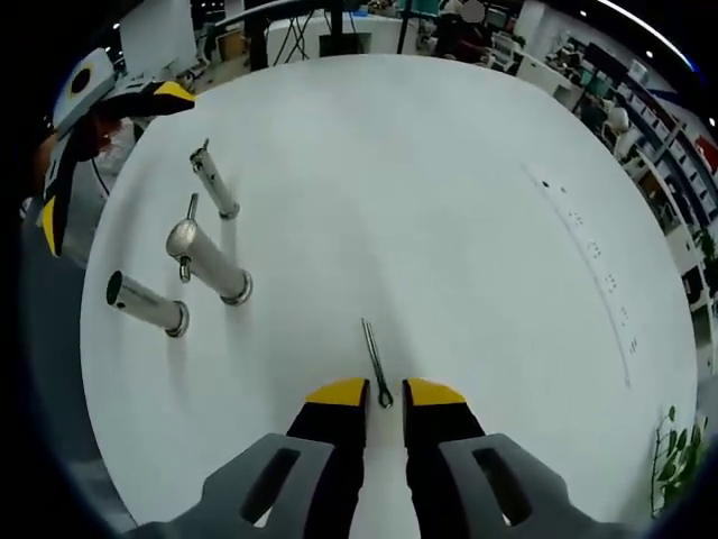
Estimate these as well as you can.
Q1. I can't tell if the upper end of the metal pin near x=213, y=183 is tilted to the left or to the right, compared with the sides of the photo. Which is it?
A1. Left

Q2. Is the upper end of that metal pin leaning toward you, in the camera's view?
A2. Yes

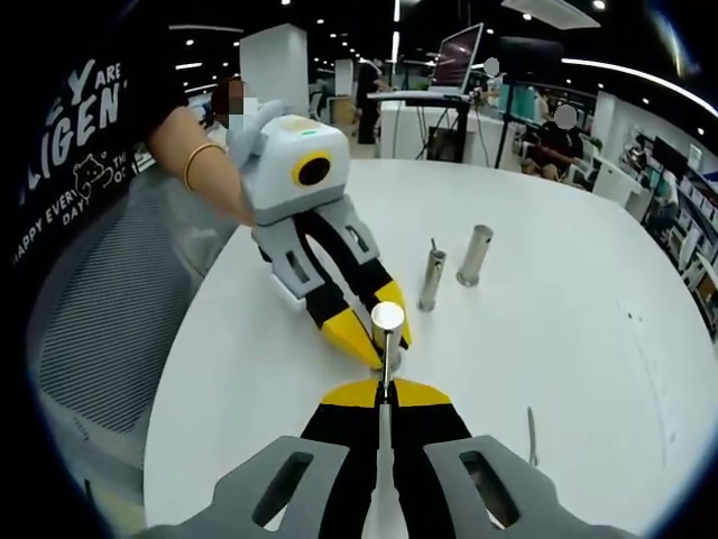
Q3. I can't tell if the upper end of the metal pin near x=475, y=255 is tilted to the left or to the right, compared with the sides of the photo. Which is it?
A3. Right

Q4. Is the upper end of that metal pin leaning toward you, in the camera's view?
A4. Yes

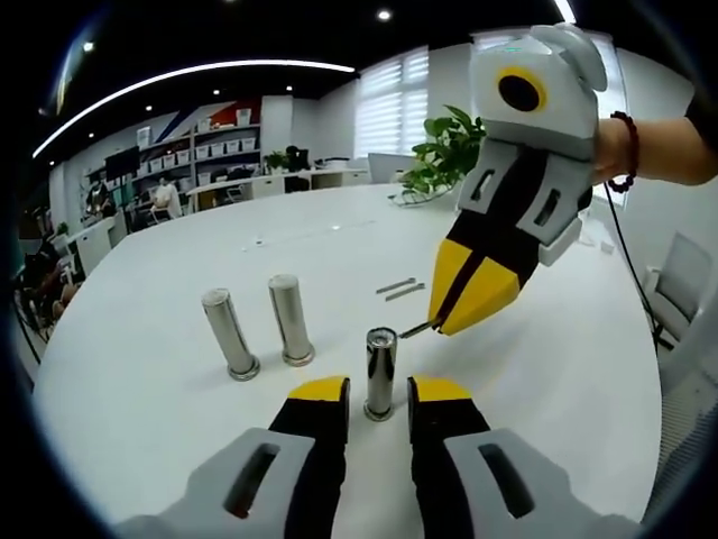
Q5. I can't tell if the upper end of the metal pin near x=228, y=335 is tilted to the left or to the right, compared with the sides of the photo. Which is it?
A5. Left

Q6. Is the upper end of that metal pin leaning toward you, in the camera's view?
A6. Yes

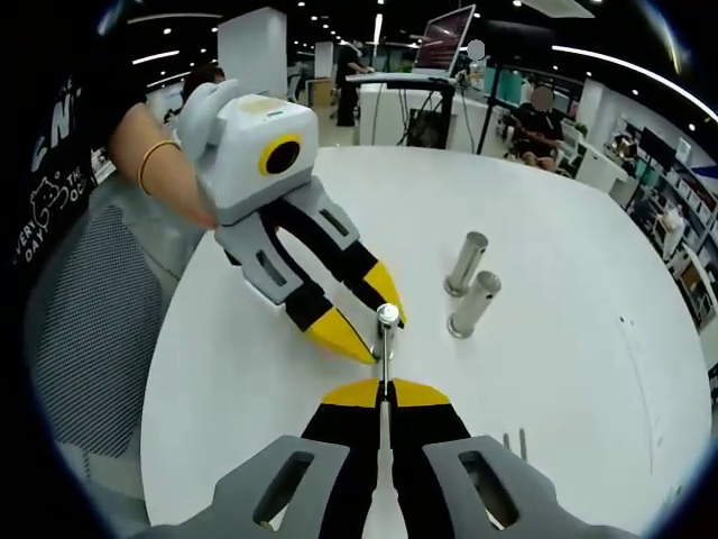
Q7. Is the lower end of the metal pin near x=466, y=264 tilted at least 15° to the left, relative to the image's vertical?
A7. Yes

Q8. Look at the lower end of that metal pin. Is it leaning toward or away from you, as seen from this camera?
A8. Away

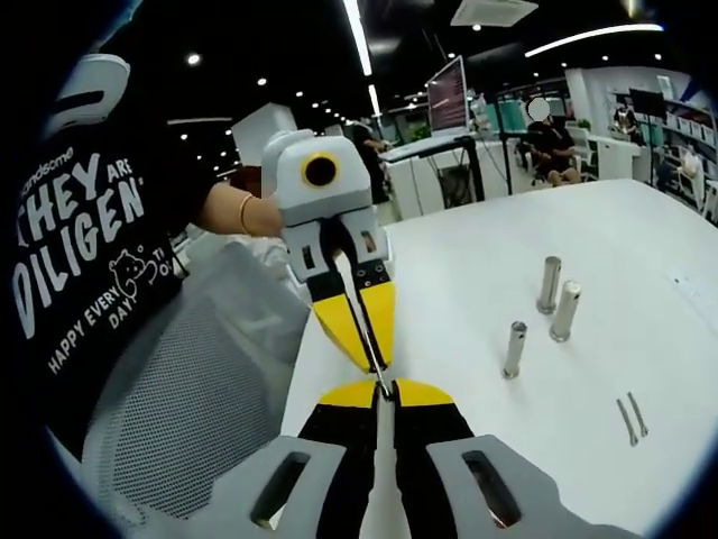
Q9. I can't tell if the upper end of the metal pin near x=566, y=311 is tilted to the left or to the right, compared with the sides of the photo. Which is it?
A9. Right

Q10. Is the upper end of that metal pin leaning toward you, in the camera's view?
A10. Yes

